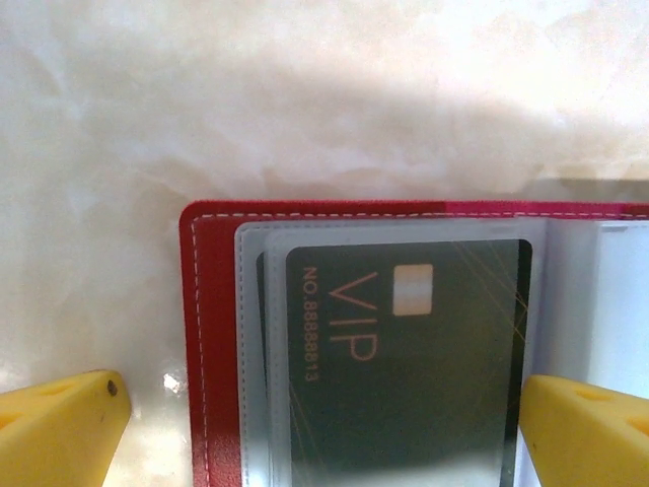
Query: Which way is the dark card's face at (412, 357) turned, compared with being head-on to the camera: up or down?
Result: Down.
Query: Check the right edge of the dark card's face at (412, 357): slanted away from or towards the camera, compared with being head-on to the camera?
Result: Away.
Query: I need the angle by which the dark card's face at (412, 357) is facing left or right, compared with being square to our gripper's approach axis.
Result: Right by 15 degrees.
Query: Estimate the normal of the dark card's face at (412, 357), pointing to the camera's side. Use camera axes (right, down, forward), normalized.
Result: [0.26, 0.15, -0.95]
